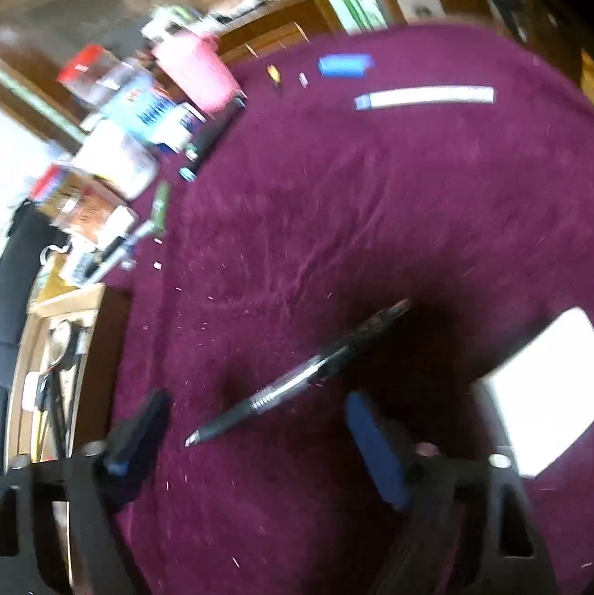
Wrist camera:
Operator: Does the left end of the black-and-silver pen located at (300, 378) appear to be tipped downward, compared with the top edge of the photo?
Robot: yes
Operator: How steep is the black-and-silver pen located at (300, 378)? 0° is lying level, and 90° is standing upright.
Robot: 2 degrees
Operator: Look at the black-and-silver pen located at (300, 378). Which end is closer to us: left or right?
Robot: right
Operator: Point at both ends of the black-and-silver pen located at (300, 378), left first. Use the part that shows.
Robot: (183, 444) and (411, 302)
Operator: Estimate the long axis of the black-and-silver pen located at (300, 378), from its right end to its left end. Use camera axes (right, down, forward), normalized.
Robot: (-0.80, 0.58, 0.12)
